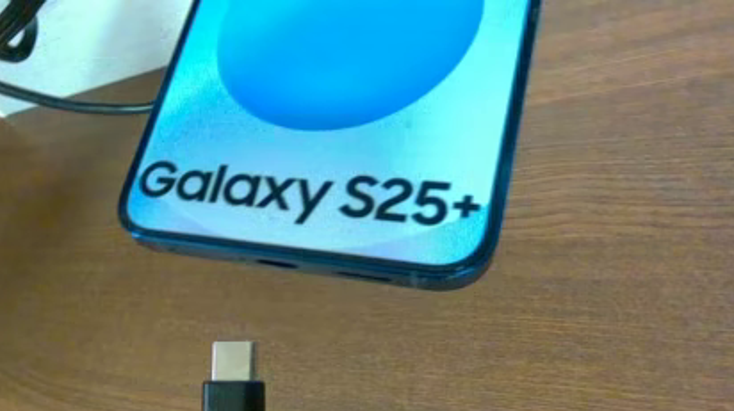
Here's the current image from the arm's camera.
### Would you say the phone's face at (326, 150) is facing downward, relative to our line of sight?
no

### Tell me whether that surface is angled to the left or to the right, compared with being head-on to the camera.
left

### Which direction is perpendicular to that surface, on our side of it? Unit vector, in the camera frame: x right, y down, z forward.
x=-0.13, y=-0.48, z=-0.87

